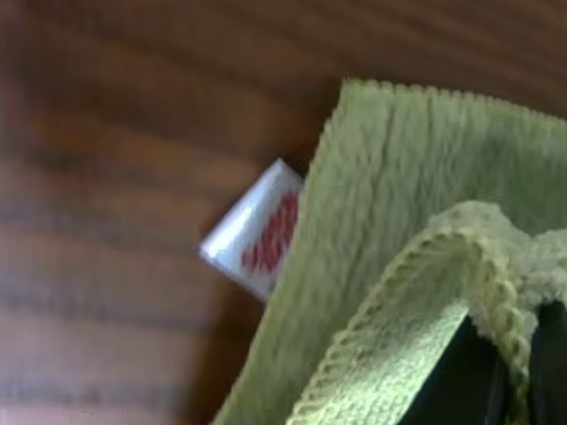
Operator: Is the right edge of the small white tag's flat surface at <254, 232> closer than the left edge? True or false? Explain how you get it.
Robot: Normal (right, down, forward): [0.30, 0.32, -0.90]
Result: false
